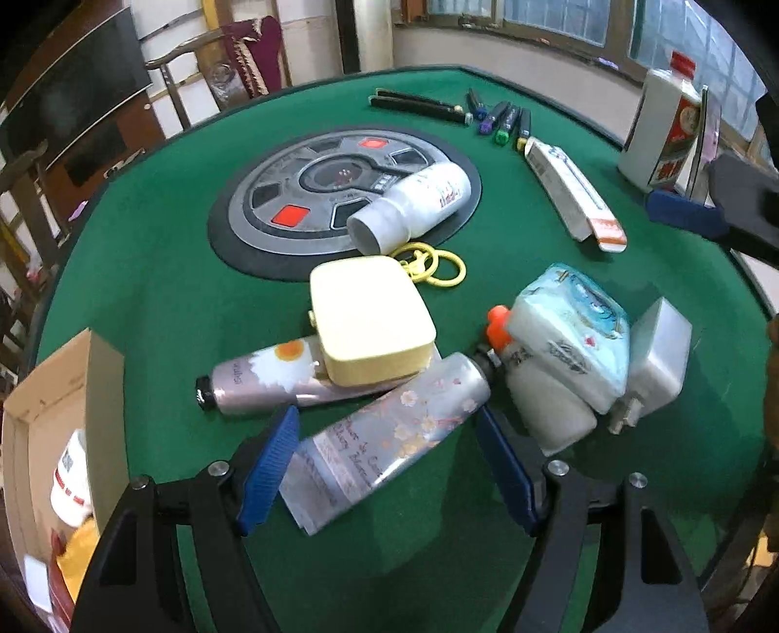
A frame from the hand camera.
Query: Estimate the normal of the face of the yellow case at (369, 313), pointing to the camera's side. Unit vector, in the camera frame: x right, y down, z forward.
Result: [0.03, -0.64, -0.77]
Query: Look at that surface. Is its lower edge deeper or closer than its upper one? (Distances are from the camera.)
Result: Closer
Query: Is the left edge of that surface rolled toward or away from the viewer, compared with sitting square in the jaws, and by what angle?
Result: 1° toward
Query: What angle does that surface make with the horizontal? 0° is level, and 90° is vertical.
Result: 8°
